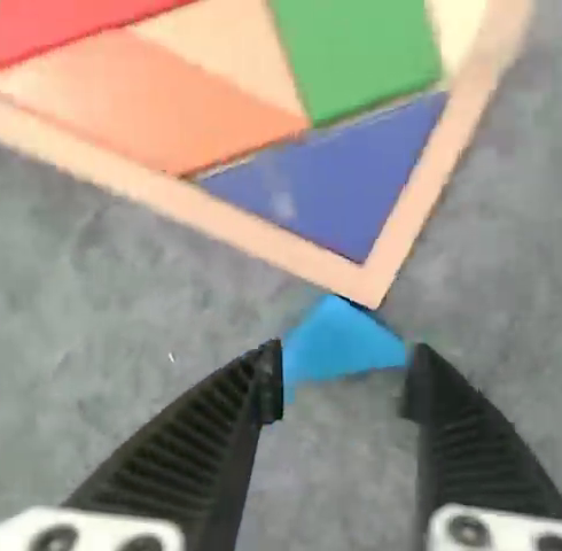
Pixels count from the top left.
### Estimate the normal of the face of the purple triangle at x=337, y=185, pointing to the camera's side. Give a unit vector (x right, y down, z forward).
x=0.04, y=0.24, z=-0.97

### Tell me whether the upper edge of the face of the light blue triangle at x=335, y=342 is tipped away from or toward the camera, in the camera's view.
toward

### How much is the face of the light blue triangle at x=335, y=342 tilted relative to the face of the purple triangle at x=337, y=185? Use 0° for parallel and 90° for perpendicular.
2 deg

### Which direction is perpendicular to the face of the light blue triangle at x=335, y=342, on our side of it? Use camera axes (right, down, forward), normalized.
x=0.03, y=0.20, z=-0.98

